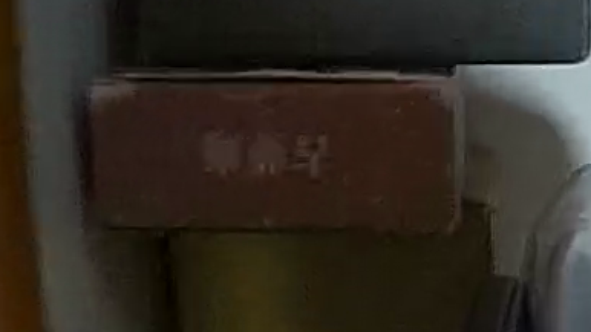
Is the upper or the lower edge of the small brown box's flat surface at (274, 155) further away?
Lower.
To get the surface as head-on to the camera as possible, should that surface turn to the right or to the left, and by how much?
Turn it 11 degrees right.
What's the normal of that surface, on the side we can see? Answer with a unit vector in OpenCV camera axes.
x=-0.16, y=0.28, z=-0.95
